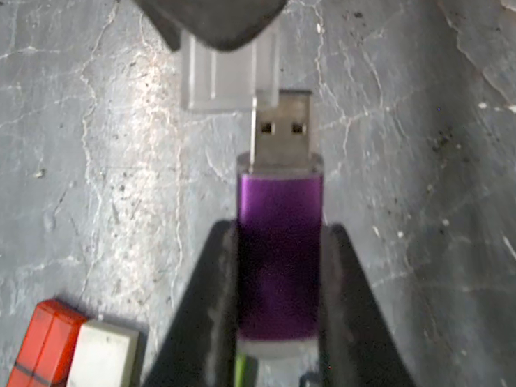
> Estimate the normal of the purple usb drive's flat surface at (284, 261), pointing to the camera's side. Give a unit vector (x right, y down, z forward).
(0.03, 0.30, -0.95)
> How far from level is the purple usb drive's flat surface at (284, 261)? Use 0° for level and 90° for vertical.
20°
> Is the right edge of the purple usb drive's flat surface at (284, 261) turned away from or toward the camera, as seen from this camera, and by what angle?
5° away
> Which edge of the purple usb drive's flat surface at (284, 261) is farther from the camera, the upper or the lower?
Lower
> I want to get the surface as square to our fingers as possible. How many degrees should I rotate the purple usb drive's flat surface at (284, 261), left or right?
Turn it 6° left
